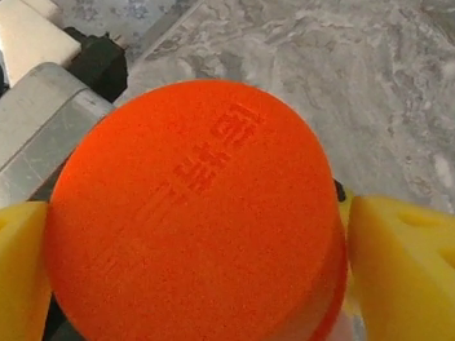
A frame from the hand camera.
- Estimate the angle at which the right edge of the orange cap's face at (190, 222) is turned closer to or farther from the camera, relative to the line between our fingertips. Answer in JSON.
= {"direction": "closer", "degrees": 5}
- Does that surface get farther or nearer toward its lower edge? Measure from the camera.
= nearer
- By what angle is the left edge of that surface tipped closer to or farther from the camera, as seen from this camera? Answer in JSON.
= {"direction": "farther", "degrees": 7}
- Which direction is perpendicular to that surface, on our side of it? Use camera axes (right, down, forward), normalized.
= (-0.05, -0.33, -0.94)
